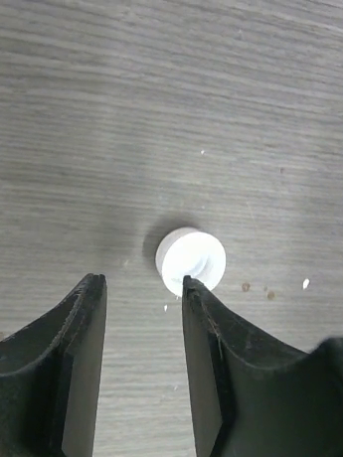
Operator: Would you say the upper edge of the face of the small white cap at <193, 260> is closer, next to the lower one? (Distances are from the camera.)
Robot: yes
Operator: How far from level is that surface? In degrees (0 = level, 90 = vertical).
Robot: 3 degrees
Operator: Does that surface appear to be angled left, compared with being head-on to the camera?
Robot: no
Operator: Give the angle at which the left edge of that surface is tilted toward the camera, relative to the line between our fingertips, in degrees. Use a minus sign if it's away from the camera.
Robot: 12
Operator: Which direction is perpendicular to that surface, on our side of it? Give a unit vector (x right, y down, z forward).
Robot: (0.26, 0.29, -0.92)
